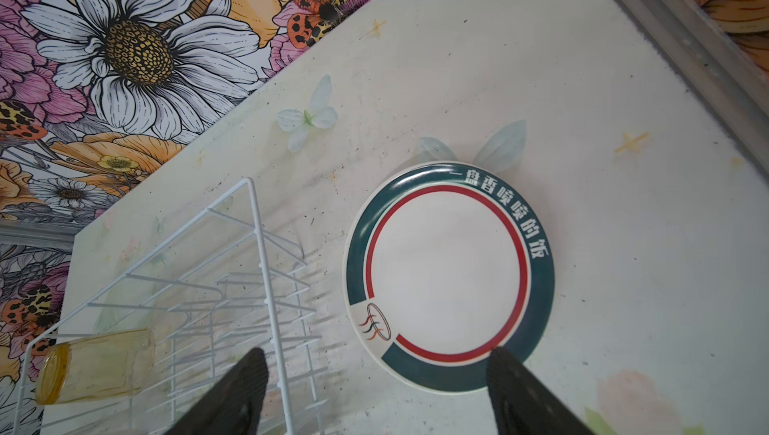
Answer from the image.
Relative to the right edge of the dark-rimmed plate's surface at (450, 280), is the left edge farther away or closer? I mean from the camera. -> farther away
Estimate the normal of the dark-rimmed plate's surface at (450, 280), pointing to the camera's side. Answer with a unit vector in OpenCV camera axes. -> [-0.47, -0.23, -0.85]
